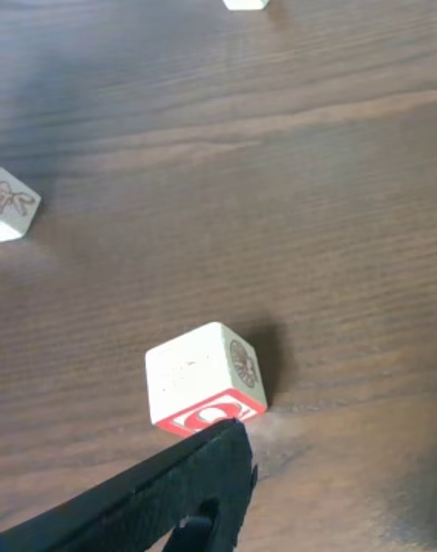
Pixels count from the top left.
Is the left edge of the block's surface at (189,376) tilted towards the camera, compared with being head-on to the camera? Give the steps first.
Normal (right, down, forward): (-0.46, -0.51, -0.73)
Result: no
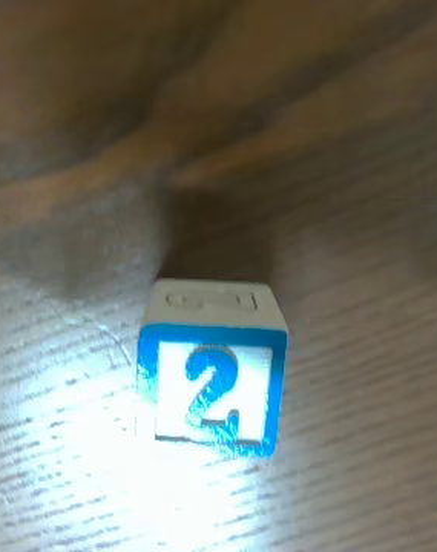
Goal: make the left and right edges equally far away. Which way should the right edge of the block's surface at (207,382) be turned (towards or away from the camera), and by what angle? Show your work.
Normal (right, down, forward): (0.03, 0.25, -0.97)
Result: turn it 1° towards the camera
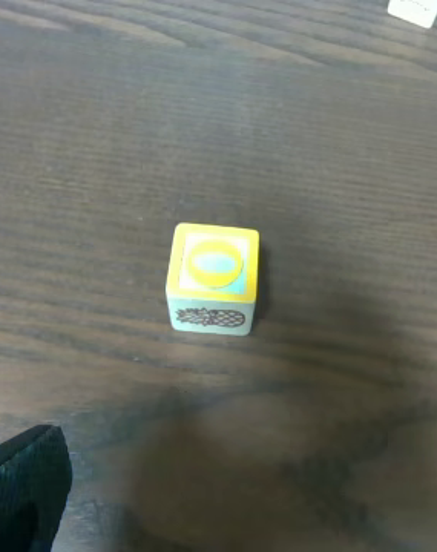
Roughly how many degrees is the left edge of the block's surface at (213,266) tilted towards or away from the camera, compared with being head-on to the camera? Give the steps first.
Normal (right, down, forward): (-0.01, -0.42, -0.91)
Result: 1° away
